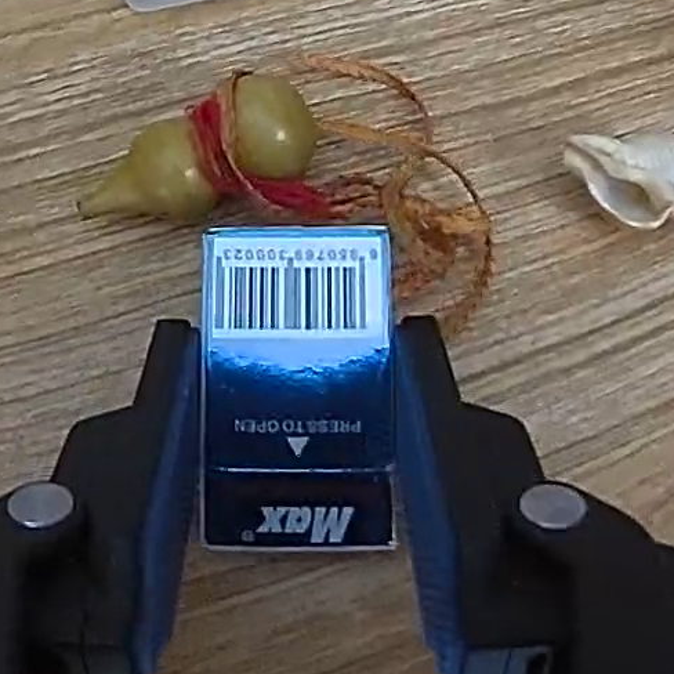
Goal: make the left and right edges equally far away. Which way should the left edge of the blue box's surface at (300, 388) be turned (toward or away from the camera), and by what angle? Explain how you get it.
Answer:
Normal (right, down, forward): (0.04, -0.04, -1.00)
Result: 0°
